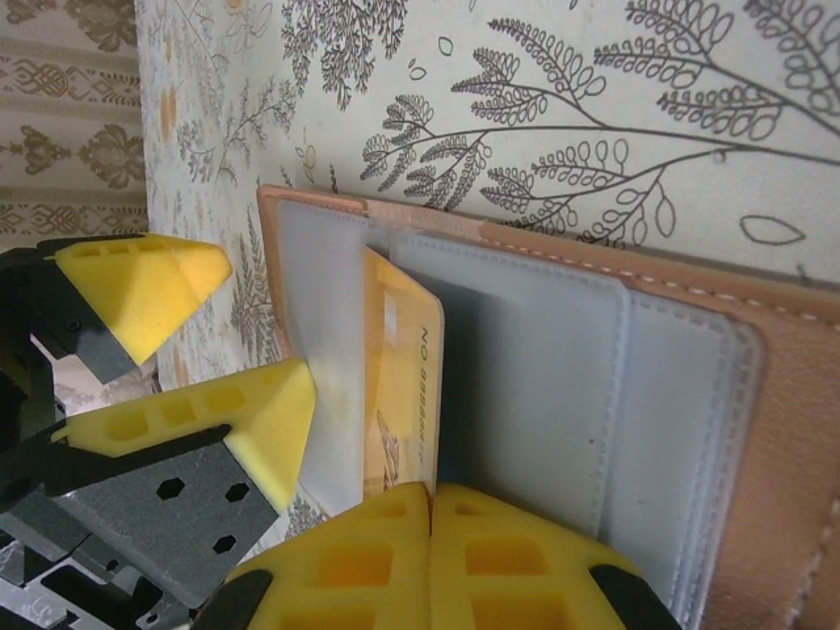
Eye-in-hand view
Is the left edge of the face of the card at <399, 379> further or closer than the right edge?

further

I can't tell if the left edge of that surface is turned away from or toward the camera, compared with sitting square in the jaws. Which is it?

away

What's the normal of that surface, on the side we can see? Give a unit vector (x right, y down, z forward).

(-0.92, 0.02, -0.39)

